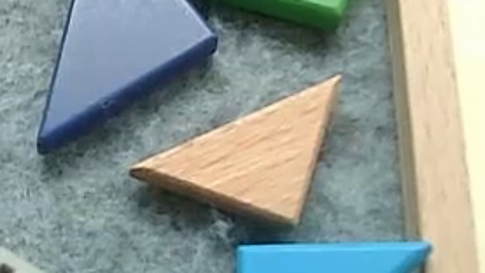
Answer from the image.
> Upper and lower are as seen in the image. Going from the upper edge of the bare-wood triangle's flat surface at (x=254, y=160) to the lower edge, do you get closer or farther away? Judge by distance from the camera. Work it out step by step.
Normal (right, down, forward): [0.12, -0.34, -0.93]
Result: Closer
